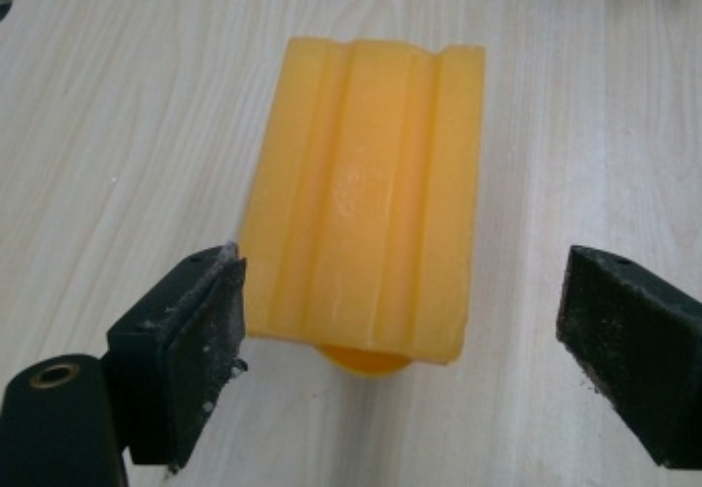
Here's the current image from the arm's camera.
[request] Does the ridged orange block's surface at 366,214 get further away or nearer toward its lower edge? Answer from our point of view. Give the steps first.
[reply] Normal (right, down, forward): [-0.12, -0.33, -0.94]
Result: nearer
